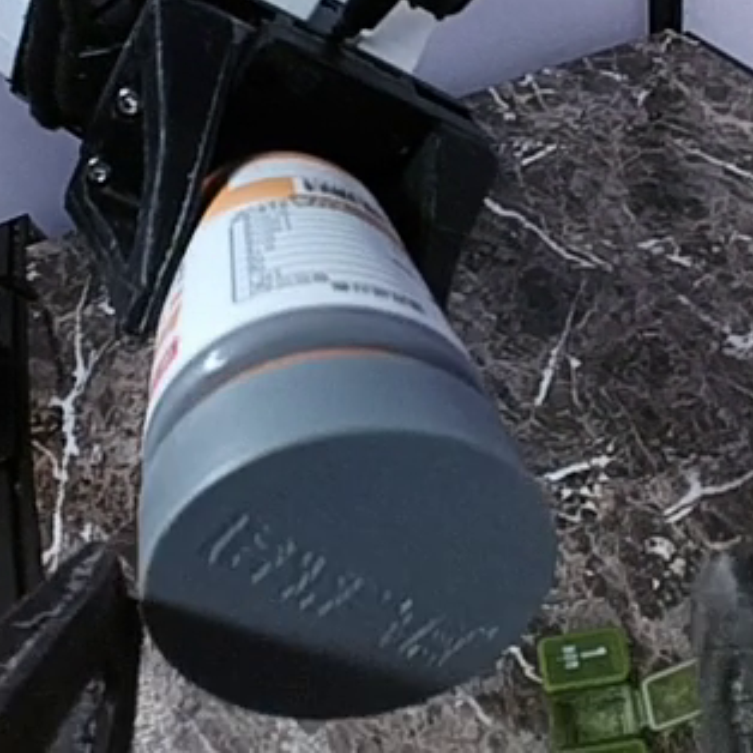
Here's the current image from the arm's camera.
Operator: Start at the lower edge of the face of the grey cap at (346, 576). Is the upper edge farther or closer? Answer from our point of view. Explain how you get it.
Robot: Normal (right, down, forward): [0.16, 0.48, -0.87]
Result: closer
